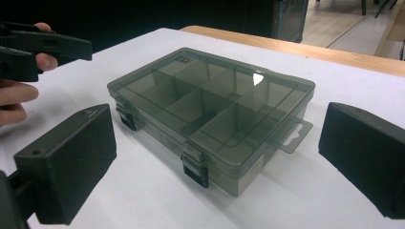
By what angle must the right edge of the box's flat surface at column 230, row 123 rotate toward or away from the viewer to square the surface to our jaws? Turn it away from the viewer by 6 degrees
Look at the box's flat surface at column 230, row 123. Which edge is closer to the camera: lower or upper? Lower
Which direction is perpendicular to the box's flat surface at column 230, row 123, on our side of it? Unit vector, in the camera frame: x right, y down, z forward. (-0.09, -0.80, -0.59)
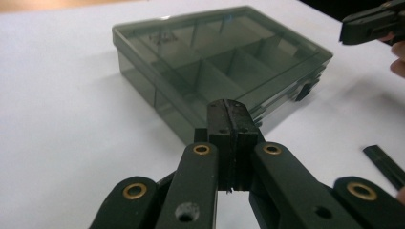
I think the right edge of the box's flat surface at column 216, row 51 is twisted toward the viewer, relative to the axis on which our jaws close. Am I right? Nope
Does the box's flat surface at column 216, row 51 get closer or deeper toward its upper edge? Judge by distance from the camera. Deeper
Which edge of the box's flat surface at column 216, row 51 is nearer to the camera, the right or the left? Left
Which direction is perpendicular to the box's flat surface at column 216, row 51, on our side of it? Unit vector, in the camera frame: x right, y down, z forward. (0.20, -0.68, -0.70)
